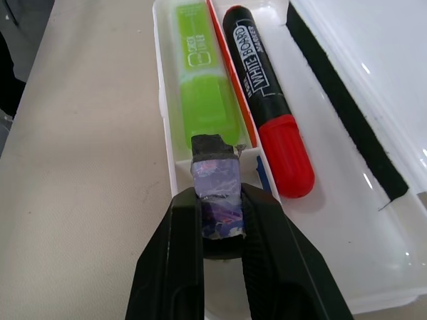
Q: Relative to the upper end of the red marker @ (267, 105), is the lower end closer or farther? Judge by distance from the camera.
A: Closer.
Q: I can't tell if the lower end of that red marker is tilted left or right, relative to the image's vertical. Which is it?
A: Right.
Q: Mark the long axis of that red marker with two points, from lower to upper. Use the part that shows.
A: (301, 196) and (231, 7)
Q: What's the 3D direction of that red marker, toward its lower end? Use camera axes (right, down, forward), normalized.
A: [0.20, 0.86, -0.47]
